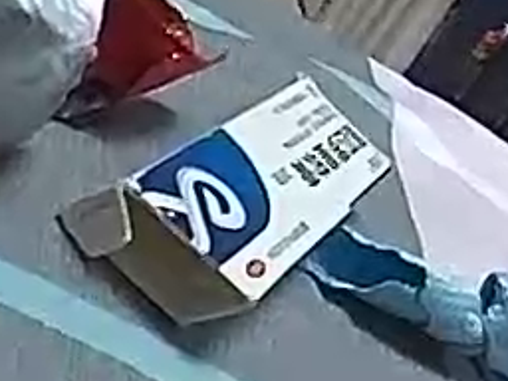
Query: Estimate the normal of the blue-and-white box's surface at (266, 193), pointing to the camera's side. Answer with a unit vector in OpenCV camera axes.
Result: (0.58, -0.68, -0.45)
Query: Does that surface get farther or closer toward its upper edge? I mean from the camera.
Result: Farther.
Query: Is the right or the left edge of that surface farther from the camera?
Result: Right.
